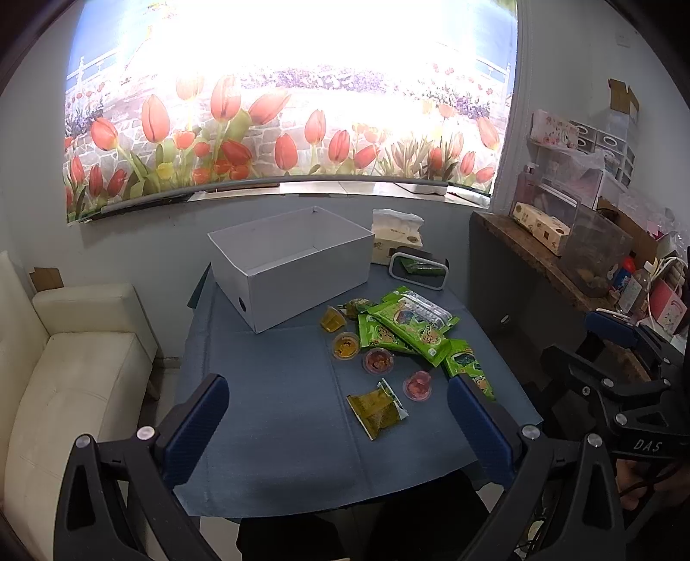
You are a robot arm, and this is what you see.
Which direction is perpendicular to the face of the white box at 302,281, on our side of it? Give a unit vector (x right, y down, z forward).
x=0.68, y=0.46, z=-0.57

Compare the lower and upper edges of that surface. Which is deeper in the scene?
The lower edge

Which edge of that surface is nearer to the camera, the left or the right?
The left edge

